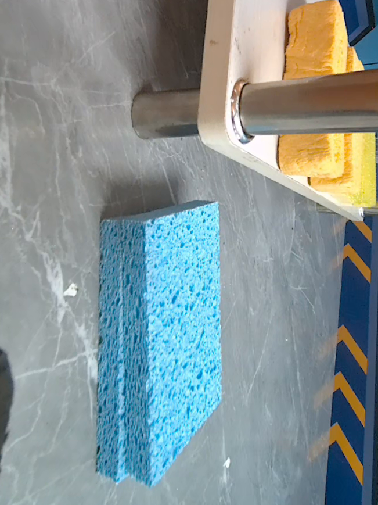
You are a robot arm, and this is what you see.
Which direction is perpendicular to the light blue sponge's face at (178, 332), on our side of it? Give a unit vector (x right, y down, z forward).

(0.85, 0.11, -0.51)

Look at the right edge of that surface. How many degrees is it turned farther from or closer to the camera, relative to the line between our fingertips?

60° farther from the camera

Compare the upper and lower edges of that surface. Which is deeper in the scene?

The lower edge

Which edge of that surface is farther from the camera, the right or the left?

The right edge

